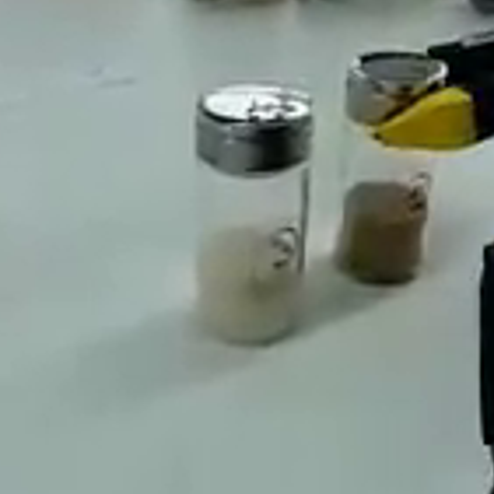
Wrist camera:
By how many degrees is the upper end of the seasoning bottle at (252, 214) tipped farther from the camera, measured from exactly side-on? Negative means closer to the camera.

-28

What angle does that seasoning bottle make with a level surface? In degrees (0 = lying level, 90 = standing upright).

87°.

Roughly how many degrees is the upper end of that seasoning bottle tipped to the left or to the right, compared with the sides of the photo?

1° to the left.

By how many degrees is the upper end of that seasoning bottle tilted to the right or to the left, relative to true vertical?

2° to the left.

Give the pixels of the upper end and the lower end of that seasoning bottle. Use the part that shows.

(249, 85) and (251, 342)

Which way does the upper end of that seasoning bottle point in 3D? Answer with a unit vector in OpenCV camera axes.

(-0.02, -0.87, -0.50)

